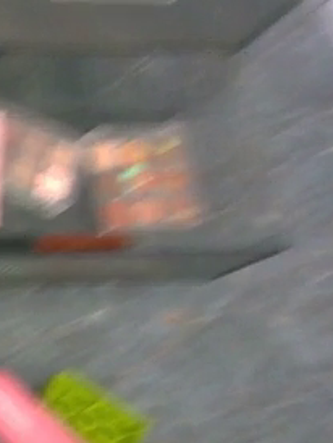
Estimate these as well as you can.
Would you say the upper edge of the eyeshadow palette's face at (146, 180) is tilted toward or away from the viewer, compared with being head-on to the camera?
away
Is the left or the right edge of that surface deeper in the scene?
right
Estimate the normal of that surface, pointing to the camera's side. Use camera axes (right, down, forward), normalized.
(0.58, -0.37, -0.72)
